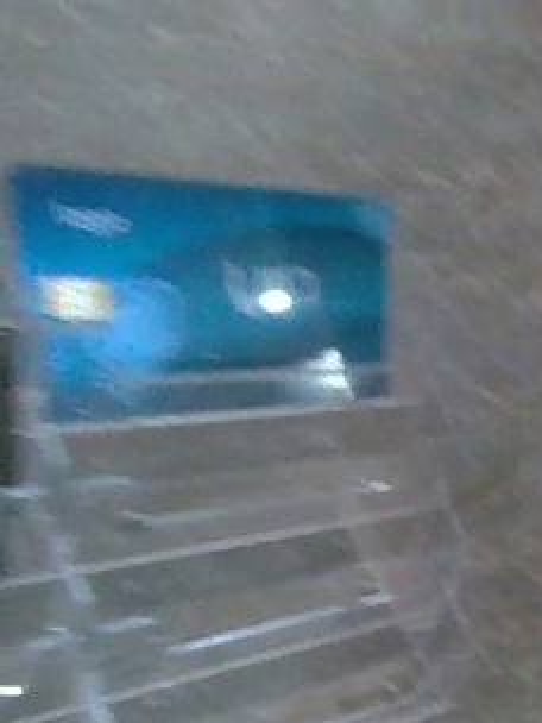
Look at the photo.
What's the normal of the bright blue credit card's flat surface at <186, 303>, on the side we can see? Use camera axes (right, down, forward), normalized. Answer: x=0.42, y=0.16, z=-0.89
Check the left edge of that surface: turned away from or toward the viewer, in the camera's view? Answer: Toward the viewer.
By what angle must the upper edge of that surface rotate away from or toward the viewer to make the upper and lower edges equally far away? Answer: Turn it 7 deg away from the viewer.
